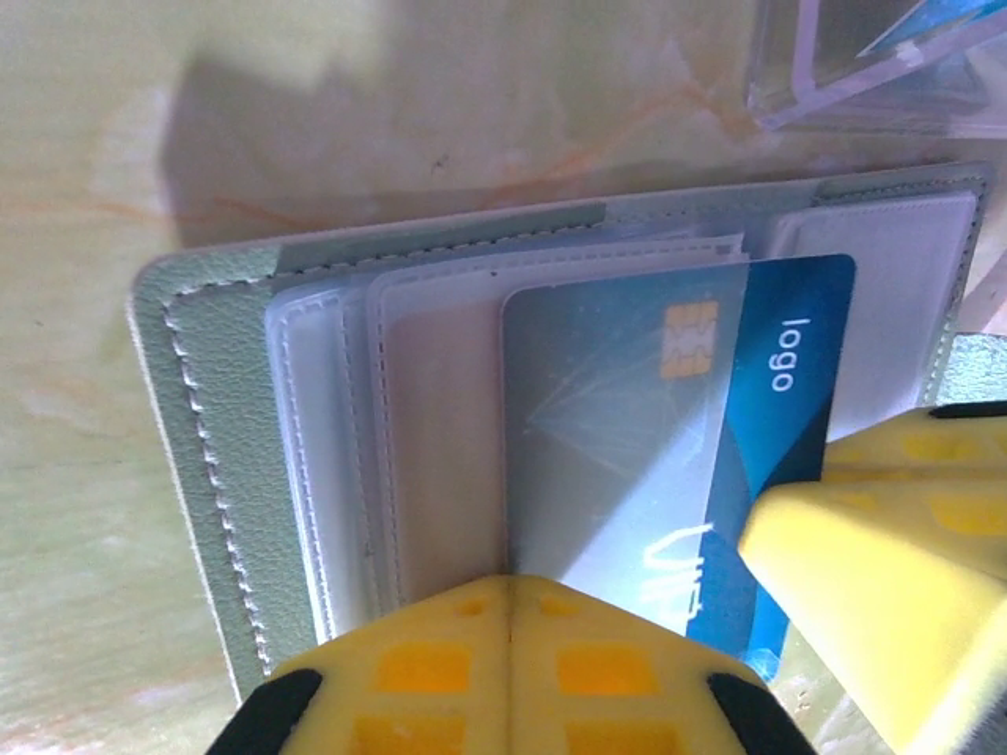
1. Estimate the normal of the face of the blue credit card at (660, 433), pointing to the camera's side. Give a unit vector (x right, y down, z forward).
(0.29, 0.40, -0.87)
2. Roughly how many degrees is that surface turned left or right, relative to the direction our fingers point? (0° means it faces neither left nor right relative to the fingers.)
18 degrees right
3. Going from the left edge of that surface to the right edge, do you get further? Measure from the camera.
yes
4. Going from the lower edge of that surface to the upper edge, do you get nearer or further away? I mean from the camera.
nearer
